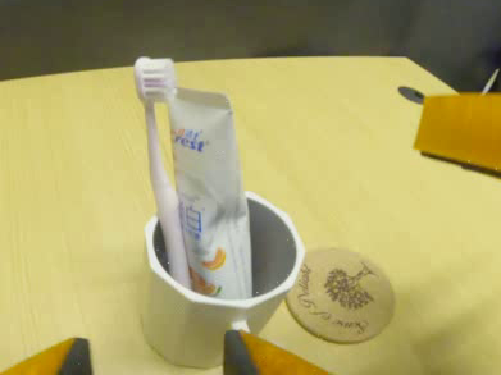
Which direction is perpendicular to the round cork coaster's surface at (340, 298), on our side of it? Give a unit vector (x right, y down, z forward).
(0.23, -0.68, -0.69)

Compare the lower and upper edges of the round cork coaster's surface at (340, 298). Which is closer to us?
the lower edge

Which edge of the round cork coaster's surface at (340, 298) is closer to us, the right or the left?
the left edge

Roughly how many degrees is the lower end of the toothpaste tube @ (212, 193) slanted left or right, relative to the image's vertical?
right by 8 degrees

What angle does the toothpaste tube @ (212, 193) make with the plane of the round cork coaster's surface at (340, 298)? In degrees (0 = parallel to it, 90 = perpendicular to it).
64 degrees

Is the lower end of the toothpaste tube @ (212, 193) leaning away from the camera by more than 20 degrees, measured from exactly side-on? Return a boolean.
true

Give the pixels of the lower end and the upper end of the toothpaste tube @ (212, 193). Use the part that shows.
(225, 301) and (194, 86)

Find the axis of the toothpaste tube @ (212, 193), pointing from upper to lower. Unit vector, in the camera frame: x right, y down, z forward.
(0.08, 0.90, 0.43)

